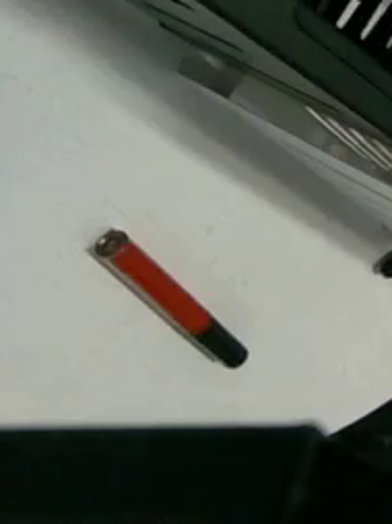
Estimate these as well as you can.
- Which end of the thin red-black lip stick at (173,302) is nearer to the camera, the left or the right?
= The left end.
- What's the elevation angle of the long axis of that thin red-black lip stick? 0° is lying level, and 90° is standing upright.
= 3°.
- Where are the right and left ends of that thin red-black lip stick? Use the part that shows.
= (243,363) and (99,238)
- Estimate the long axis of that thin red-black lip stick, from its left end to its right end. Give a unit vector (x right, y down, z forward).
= x=0.51, y=0.55, z=0.67
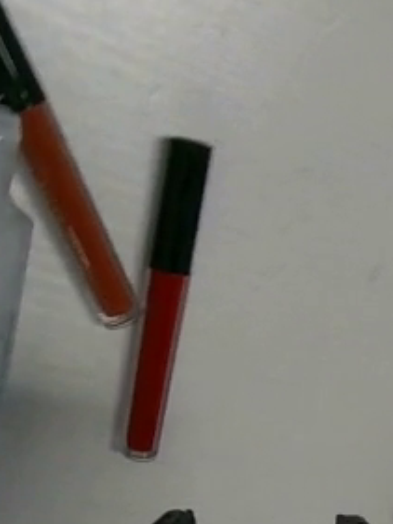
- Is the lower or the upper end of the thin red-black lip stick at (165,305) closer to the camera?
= The upper end.
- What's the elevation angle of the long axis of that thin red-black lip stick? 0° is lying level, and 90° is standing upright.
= 0°.
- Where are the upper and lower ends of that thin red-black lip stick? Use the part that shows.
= (191,140) and (141,460)
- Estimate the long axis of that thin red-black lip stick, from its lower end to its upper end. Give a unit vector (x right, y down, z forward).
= x=0.18, y=-0.96, z=-0.21
